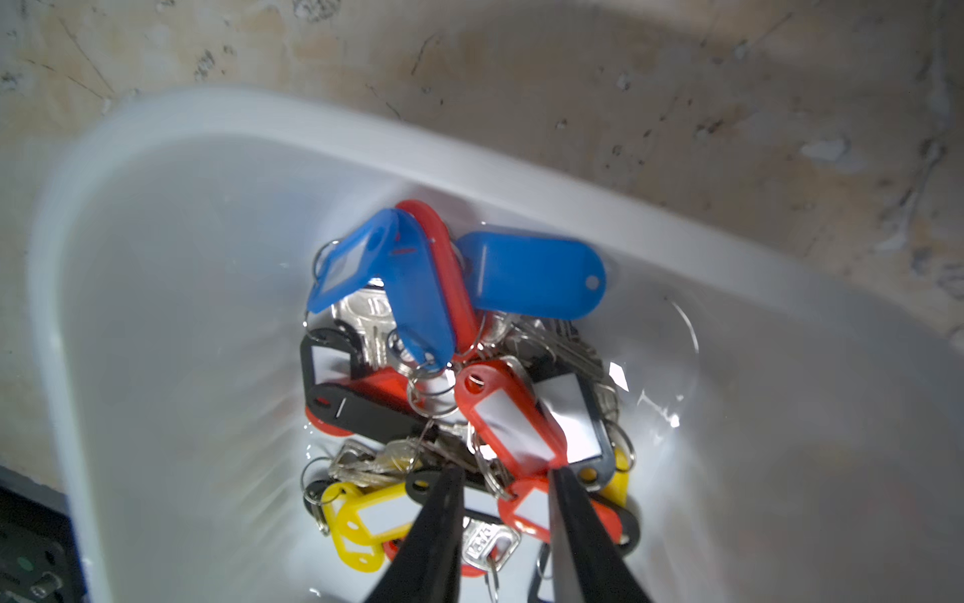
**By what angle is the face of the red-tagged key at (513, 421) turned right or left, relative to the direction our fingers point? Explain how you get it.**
Normal (right, down, forward): x=-0.15, y=0.28, z=-0.95
Fingers: x=0.04, y=-0.46, z=0.89
Result: 6° left

